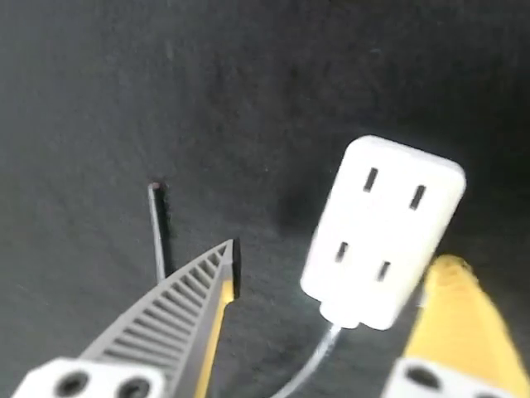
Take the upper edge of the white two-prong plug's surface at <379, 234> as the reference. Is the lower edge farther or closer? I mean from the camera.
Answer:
farther
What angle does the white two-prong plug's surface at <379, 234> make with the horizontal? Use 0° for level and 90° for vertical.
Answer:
1 deg
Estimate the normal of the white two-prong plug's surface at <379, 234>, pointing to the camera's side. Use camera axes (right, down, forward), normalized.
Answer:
(-0.37, 0.23, -0.90)
